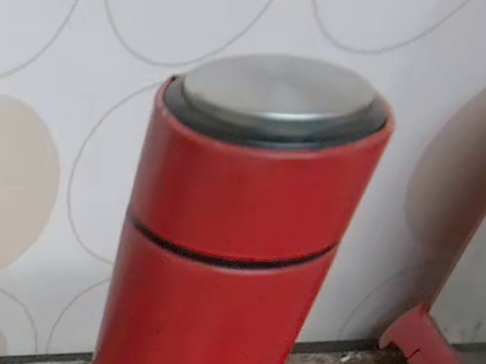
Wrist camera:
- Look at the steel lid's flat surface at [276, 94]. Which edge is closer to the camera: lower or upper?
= The lower edge.
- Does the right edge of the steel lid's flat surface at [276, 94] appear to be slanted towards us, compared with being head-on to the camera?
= No.
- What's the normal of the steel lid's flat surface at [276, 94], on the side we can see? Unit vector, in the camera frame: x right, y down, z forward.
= (0.25, -0.88, -0.40)
